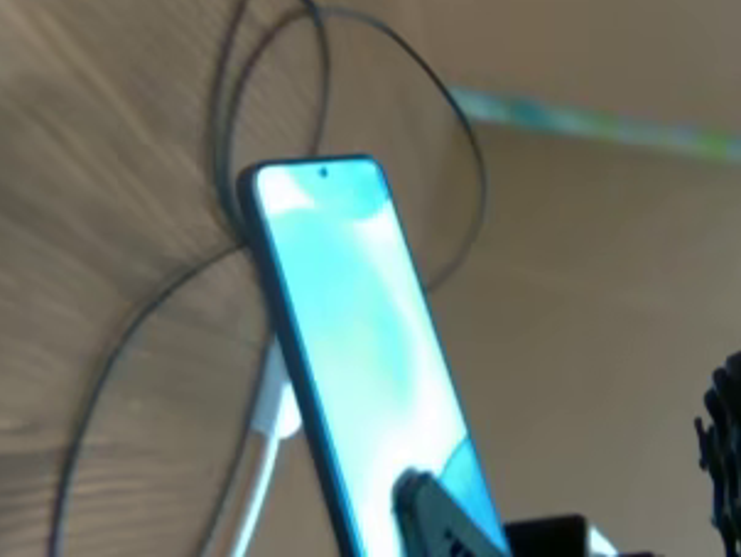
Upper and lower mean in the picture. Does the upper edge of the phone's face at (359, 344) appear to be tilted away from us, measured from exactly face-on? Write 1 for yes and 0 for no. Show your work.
Normal (right, down, forward): [0.76, -0.23, -0.61]
Result: 1
